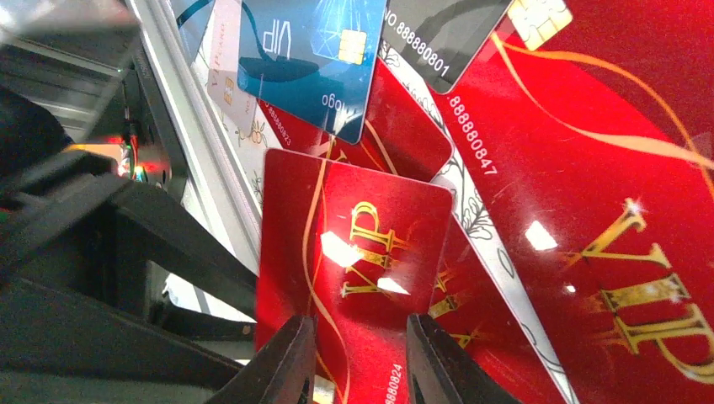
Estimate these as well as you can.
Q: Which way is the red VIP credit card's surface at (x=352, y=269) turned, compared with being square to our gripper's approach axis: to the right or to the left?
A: Left.
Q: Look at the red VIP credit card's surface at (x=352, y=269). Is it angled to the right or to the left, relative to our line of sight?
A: Left.
